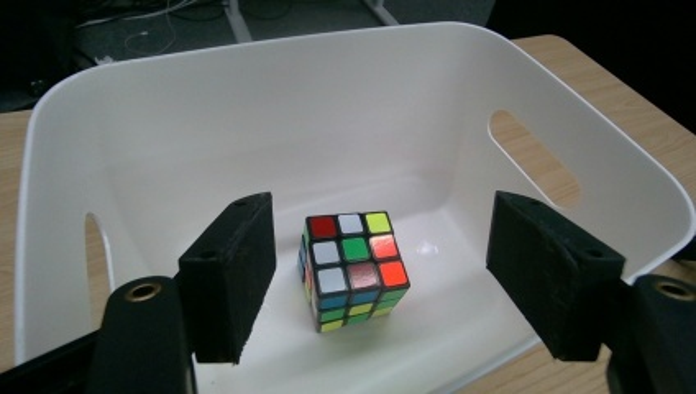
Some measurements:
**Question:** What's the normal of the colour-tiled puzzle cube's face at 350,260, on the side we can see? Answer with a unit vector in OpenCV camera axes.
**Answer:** (0.15, -0.59, -0.79)

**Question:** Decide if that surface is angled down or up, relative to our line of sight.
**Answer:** up

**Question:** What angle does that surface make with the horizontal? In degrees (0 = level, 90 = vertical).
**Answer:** 2 deg

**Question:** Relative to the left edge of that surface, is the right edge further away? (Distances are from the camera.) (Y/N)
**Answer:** Y

